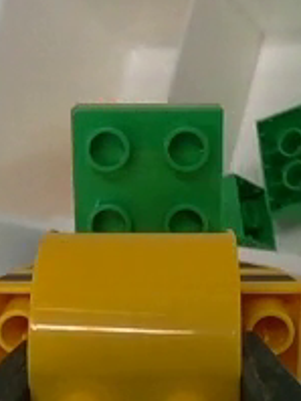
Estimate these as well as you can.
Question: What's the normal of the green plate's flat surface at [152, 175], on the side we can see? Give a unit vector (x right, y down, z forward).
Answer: [-0.07, -0.01, -1.00]

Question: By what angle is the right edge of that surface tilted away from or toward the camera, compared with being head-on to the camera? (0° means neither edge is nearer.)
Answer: 4 degrees toward

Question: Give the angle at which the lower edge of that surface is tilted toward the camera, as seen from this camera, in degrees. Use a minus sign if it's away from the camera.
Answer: 2

